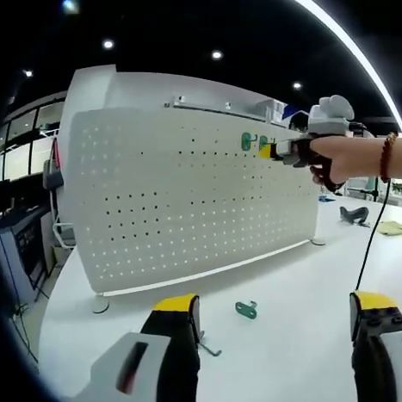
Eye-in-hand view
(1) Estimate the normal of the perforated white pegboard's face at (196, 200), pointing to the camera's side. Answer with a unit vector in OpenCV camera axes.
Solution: x=0.33, y=0.16, z=-0.93
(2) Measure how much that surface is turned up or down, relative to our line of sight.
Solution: down by 10 deg
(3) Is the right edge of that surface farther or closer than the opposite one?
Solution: farther
